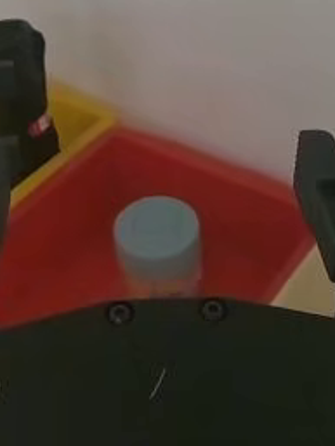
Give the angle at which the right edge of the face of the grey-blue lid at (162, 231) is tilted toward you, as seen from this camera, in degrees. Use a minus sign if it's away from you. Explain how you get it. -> Normal (right, down, forward): [-0.10, -0.65, -0.75]
Result: 8
